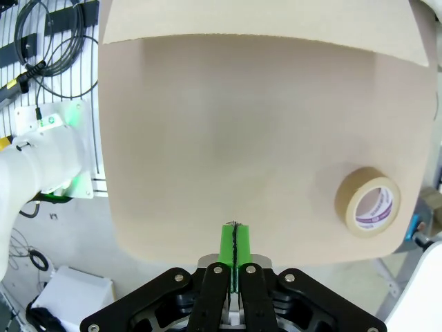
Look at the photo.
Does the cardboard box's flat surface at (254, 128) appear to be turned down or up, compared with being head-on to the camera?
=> down
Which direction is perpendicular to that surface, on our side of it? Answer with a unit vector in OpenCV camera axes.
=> (-0.02, 0.31, -0.95)
